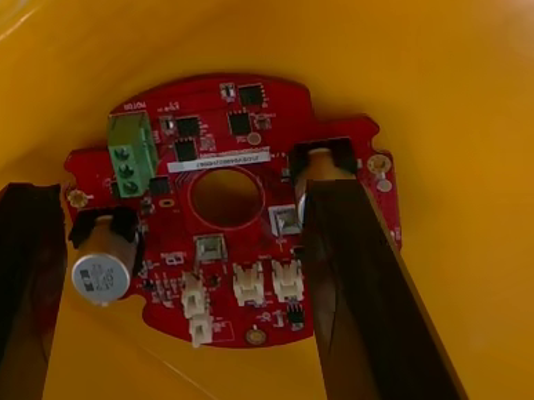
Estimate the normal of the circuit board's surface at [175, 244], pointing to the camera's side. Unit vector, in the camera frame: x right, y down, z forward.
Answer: x=0.04, y=0.63, z=-0.77
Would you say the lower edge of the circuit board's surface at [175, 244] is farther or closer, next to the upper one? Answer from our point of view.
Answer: farther
